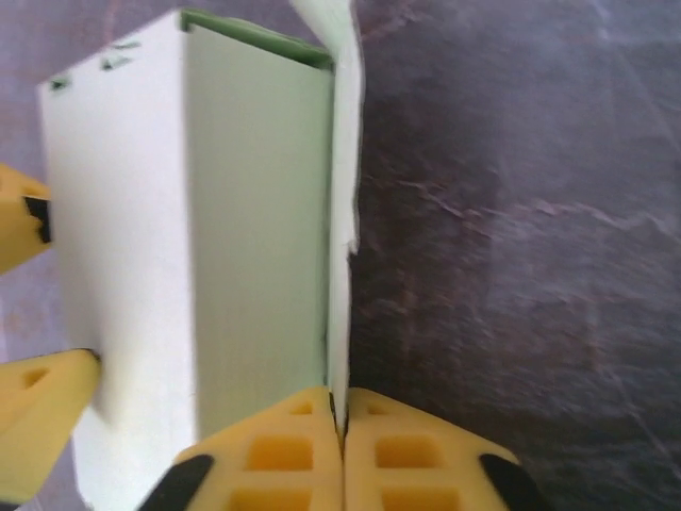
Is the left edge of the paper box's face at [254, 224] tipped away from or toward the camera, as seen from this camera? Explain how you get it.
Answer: Normal (right, down, forward): [0.60, 0.17, -0.78]
Result: Toward the camera.
